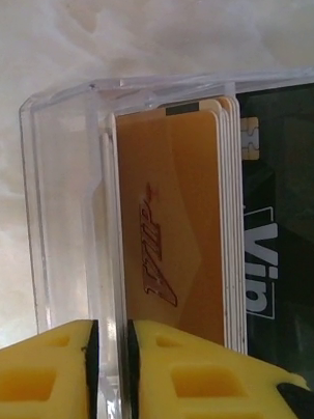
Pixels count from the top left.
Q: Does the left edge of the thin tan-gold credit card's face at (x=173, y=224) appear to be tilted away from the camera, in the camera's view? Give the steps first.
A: Normal (right, down, forward): (-0.70, 0.11, -0.71)
Result: Yes
